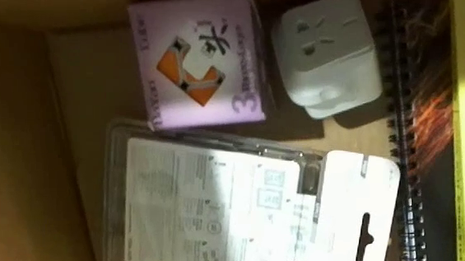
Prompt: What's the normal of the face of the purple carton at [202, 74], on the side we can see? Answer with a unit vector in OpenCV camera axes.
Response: (-0.17, 0.07, -0.98)

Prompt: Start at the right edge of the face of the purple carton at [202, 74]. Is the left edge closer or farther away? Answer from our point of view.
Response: farther away

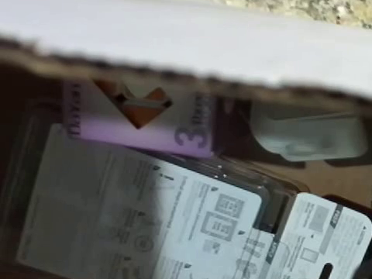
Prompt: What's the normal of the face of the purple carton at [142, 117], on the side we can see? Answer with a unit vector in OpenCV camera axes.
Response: (-0.36, 0.23, -0.90)

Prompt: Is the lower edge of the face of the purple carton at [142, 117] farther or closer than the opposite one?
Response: farther

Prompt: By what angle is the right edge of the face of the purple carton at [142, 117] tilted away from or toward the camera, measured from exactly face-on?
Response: toward by 25°

